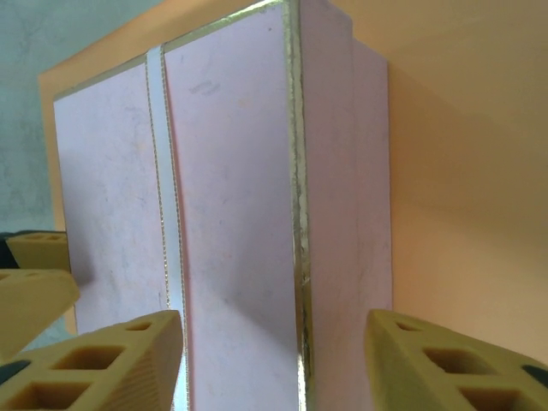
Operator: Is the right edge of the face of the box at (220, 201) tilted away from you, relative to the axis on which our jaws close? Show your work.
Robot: Normal (right, down, forward): x=-0.60, y=0.11, z=-0.79
Line between the fingertips: x=1.00, y=0.00, z=-0.01
Result: no
